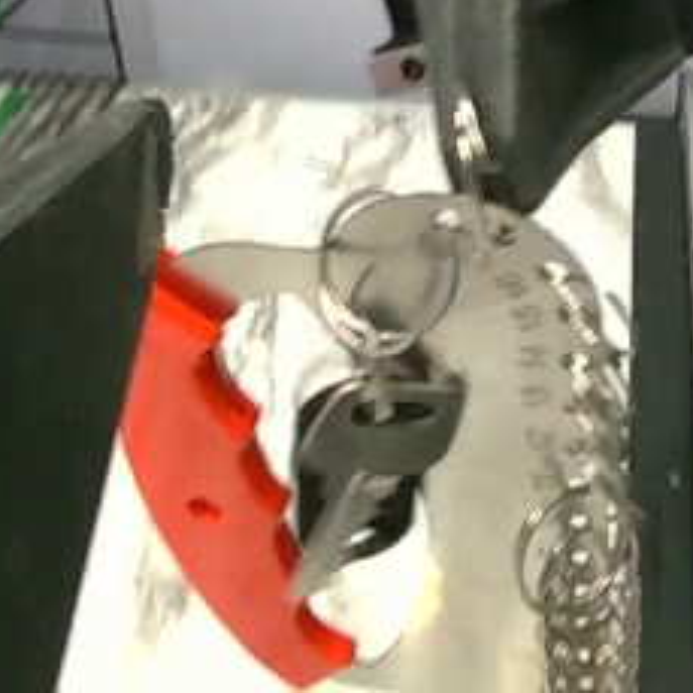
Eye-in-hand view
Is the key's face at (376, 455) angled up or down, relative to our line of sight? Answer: down
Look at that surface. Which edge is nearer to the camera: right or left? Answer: left
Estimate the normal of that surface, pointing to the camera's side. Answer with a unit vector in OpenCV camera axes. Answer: (0.17, 0.28, -0.94)
